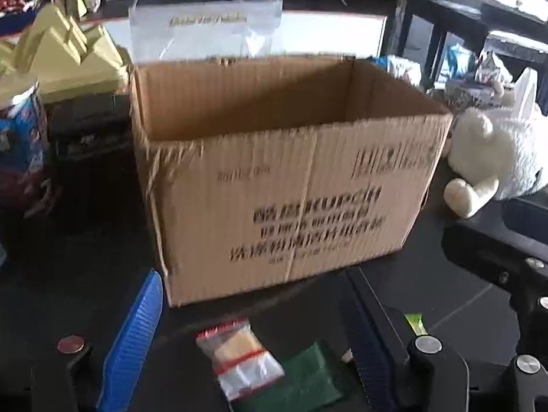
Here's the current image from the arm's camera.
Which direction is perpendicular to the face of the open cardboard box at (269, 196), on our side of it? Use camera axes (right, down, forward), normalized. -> [0.35, 0.64, -0.68]
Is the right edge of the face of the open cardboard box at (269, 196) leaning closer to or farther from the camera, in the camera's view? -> Farther from the camera
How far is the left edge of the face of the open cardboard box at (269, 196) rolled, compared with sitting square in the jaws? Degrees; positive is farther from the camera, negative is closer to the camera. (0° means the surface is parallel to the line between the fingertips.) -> -17
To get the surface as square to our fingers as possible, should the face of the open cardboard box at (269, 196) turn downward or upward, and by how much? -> Turn it upward by 23 deg
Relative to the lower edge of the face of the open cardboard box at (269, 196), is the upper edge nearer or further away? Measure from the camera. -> Nearer
